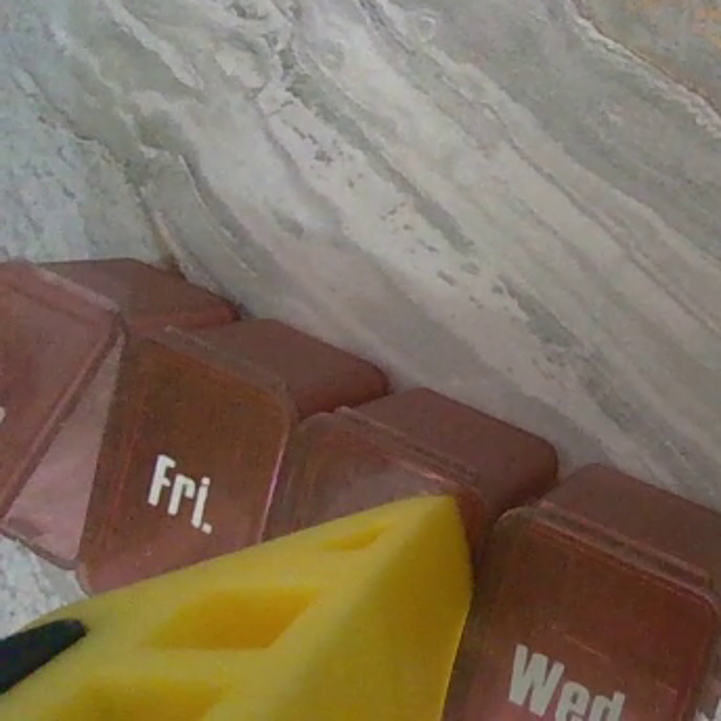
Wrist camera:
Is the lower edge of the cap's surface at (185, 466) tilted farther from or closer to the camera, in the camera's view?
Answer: Farther
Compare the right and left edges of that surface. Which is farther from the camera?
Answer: Left
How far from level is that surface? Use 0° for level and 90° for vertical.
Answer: 3 degrees
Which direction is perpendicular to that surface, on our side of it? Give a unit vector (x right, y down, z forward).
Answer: (-0.56, 0.14, -0.81)
